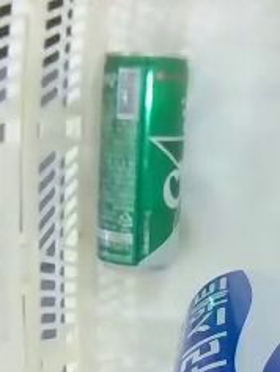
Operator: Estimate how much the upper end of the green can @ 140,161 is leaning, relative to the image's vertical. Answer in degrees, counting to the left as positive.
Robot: -4
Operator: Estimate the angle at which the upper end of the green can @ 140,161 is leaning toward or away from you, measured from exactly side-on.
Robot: 7 degrees toward me
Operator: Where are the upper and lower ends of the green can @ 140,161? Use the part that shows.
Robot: 149,55 and 133,266
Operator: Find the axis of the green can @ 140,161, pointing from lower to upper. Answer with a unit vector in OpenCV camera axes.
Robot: (0.07, -0.98, -0.16)
